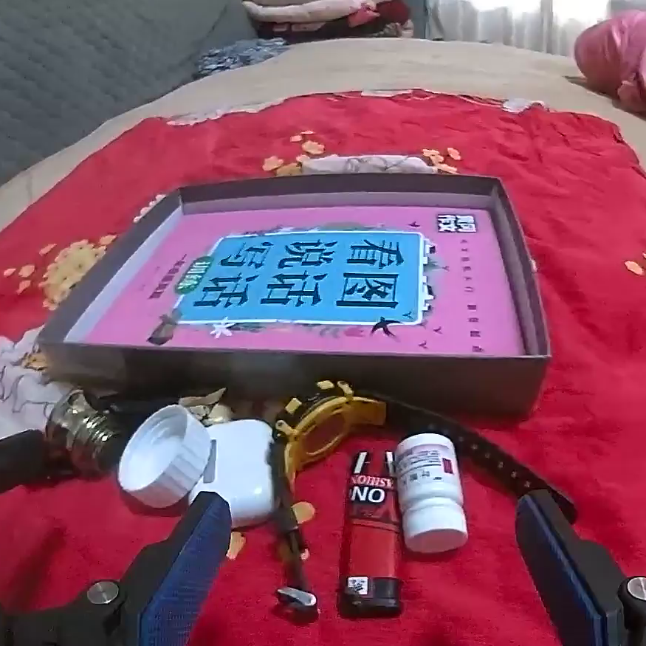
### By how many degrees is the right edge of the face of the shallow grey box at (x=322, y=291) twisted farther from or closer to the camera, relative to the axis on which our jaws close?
3 degrees closer to the camera

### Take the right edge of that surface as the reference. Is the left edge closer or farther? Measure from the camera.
farther

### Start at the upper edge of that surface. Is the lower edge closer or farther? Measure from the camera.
closer

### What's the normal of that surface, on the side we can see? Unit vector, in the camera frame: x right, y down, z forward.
(-0.12, -0.77, -0.63)

